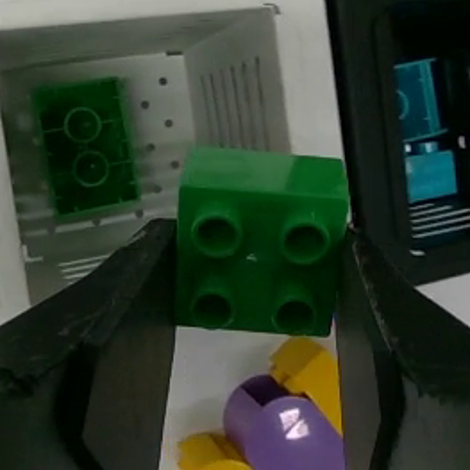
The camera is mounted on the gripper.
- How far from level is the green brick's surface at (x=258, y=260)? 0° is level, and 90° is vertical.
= 29 deg.
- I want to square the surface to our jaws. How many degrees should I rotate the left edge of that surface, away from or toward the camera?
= Turn it away from the camera by 1 deg.
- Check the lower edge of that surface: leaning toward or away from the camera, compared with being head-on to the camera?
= Away.
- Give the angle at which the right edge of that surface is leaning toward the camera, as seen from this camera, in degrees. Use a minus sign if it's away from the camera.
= 2
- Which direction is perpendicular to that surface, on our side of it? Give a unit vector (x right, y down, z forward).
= x=-0.06, y=0.44, z=-0.90
